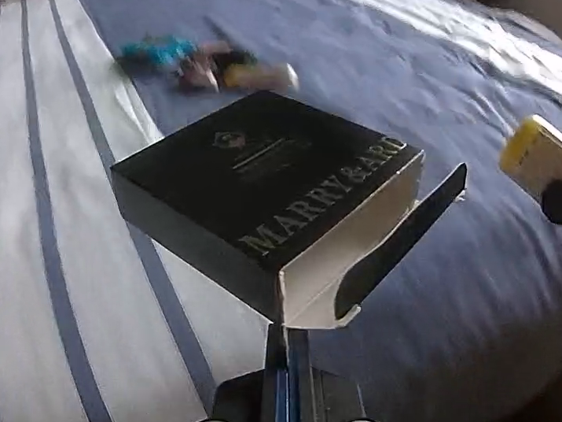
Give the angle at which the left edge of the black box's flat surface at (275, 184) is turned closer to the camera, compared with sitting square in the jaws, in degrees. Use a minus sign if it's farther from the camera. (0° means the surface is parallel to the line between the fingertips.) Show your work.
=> Normal (right, down, forward): [-0.07, -0.76, -0.65]
Line between the fingertips: [1.00, 0.01, 0.00]
Result: -4
